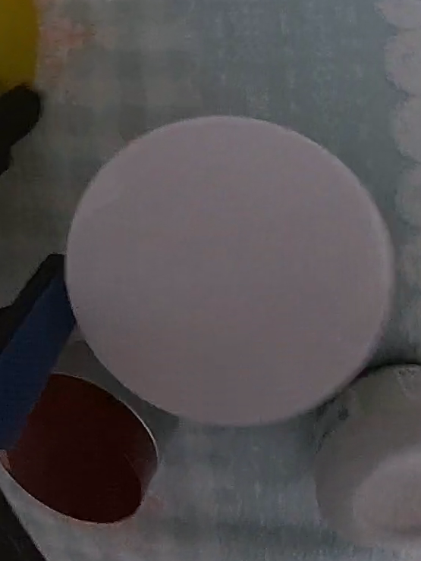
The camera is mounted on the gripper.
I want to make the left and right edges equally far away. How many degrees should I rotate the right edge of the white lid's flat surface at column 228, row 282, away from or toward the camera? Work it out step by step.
Normal (right, down, forward): (-0.14, 0.24, -0.96)
Result: turn it away from the camera by 6 degrees
